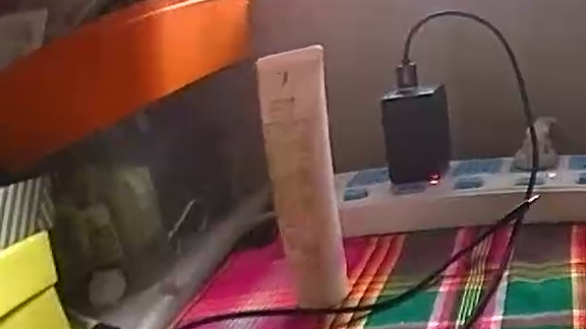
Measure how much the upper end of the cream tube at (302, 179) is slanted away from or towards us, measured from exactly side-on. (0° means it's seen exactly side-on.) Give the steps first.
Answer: Ends: upper (288, 50); lower (326, 308)
Axis, lower to upper (right, down, forward): [-0.21, -0.96, -0.16]
Result: 11 degrees towards
